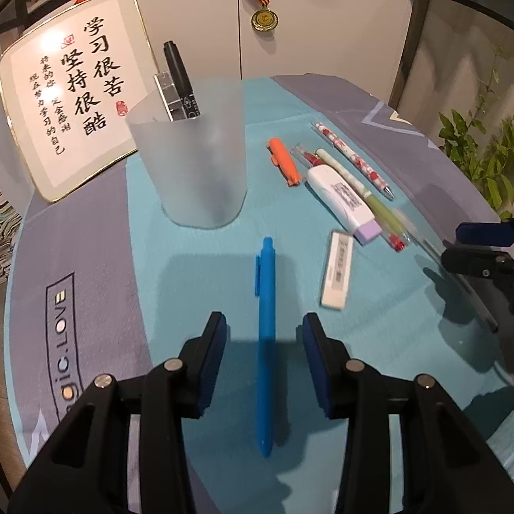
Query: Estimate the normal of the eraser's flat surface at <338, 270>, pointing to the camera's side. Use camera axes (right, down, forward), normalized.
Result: [-0.01, -0.47, -0.88]
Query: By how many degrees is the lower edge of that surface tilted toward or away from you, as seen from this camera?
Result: 26 degrees toward
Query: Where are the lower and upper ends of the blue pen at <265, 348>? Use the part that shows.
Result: <265, 457> and <266, 237>
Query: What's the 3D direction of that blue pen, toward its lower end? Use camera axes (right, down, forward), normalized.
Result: [-0.02, 0.86, -0.51]
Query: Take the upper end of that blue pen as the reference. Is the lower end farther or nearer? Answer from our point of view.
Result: Nearer
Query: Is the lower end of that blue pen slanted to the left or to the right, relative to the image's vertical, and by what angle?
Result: 0 degrees
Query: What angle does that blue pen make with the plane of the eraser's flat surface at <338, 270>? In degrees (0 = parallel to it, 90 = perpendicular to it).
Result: 3 degrees
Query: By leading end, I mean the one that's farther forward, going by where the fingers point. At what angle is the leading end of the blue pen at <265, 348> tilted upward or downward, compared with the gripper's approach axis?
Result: 44 degrees up
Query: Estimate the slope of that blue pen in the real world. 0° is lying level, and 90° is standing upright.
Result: 1 degree
